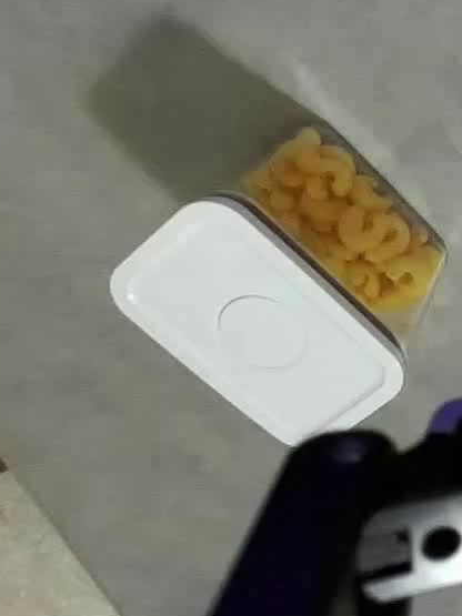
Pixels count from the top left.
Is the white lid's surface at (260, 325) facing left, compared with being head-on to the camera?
Yep.

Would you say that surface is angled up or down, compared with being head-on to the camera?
Down.

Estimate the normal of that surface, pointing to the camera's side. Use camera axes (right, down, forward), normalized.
(-0.41, 0.52, -0.75)

